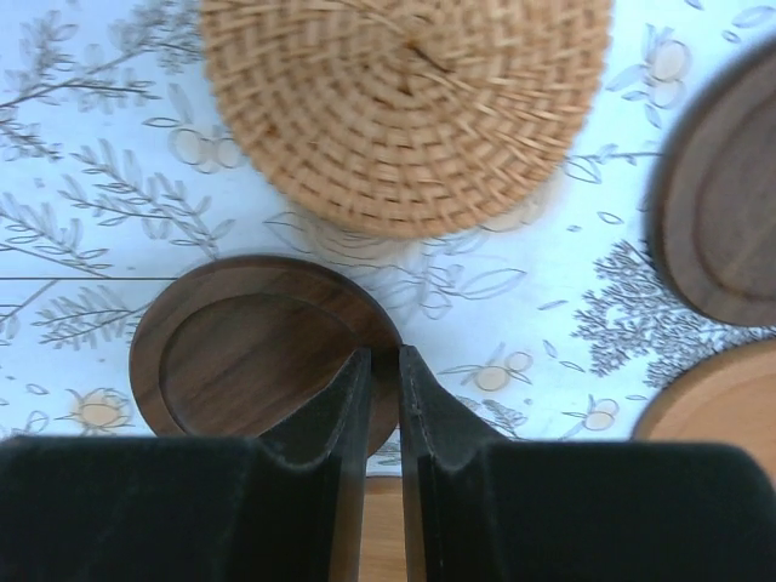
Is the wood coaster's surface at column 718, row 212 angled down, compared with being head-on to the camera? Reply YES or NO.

YES

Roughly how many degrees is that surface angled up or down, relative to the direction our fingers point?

Up by 25 degrees.

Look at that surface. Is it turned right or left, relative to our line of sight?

Right.

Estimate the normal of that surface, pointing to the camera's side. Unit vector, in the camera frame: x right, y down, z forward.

[0.08, 0.41, -0.91]

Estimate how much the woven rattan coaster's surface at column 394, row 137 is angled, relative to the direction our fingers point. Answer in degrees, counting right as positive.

3

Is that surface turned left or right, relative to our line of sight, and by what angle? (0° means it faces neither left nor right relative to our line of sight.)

Right by 3 degrees.

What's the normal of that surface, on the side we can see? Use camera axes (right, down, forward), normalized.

[0.03, 0.41, -0.91]

